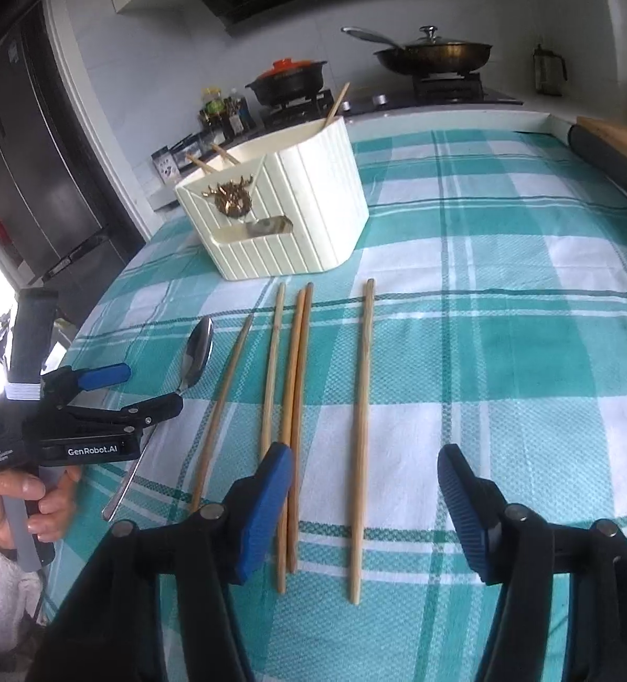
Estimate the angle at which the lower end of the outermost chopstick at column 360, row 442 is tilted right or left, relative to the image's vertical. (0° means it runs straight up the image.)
Left by 3°
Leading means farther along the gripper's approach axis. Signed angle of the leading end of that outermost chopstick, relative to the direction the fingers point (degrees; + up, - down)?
39
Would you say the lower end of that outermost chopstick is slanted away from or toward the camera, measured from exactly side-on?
Toward
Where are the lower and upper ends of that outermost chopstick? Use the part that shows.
column 352, row 604 and column 368, row 279
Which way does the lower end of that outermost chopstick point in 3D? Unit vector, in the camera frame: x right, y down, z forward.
x=-0.13, y=0.76, z=-0.63
